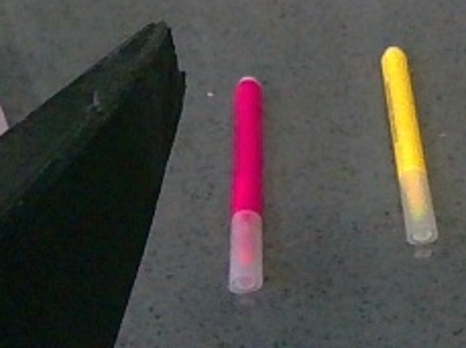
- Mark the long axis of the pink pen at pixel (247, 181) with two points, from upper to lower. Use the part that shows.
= (249, 78) and (246, 292)
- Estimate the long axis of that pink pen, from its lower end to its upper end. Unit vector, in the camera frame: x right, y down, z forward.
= (0.00, -0.78, 0.63)
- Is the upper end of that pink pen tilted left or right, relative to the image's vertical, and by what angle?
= right by 1 deg
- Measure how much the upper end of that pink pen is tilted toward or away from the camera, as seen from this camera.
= away from the camera by 39 deg
